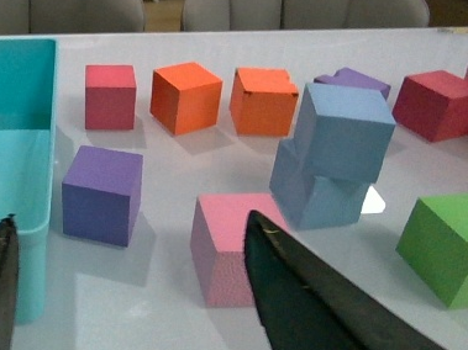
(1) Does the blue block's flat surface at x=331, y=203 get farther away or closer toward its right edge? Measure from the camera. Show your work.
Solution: Normal (right, down, forward): [0.35, 0.62, -0.70]
Result: farther away
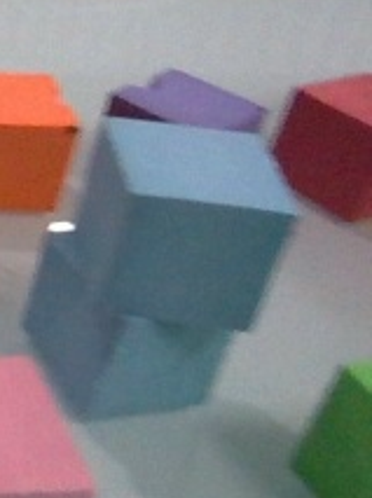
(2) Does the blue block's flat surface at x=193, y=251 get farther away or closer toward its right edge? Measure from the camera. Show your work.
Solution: Normal (right, down, forward): [0.20, 0.59, -0.78]
Result: farther away
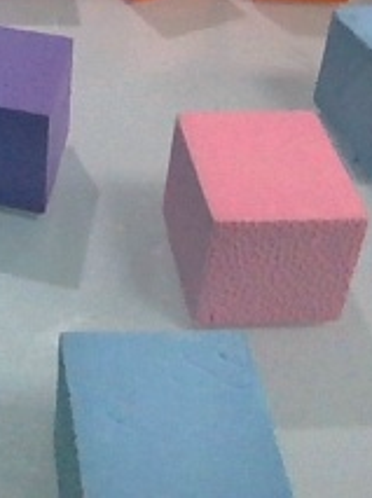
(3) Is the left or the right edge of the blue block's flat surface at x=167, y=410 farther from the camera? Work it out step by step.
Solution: Normal (right, down, forward): [0.16, -0.68, -0.72]
Result: the right edge
